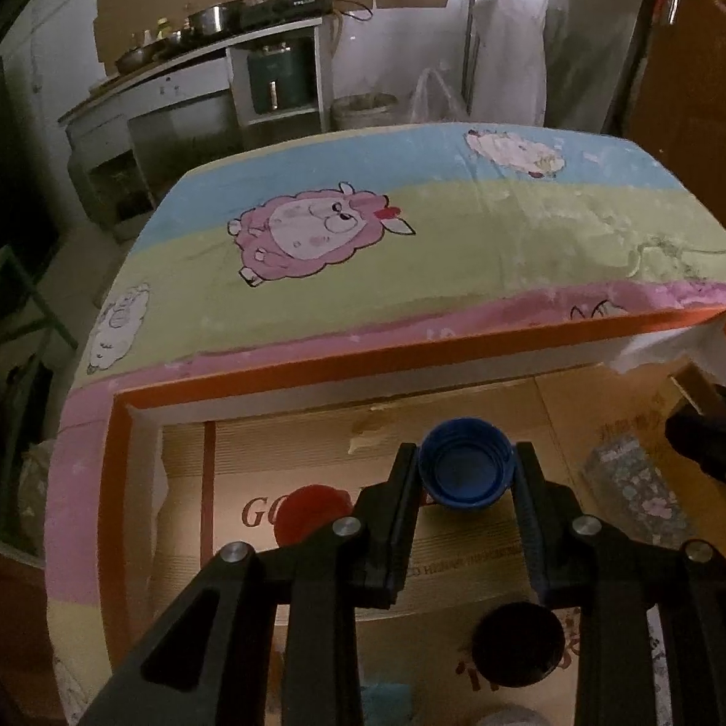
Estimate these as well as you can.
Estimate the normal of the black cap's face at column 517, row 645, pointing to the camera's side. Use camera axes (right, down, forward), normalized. (-0.14, -0.48, -0.87)
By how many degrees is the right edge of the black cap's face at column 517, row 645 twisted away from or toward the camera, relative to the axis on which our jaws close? 5 degrees away
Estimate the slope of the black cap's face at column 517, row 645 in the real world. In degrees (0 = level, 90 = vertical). 7 degrees
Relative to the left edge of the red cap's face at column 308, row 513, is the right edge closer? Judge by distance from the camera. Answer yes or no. yes
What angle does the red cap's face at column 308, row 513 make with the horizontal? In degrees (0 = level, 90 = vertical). 2 degrees
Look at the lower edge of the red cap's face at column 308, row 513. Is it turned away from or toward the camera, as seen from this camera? toward
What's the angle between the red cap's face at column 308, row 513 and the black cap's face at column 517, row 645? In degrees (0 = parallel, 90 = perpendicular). 5 degrees
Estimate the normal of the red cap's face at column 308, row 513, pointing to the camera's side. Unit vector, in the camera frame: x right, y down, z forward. (-0.13, -0.56, -0.82)
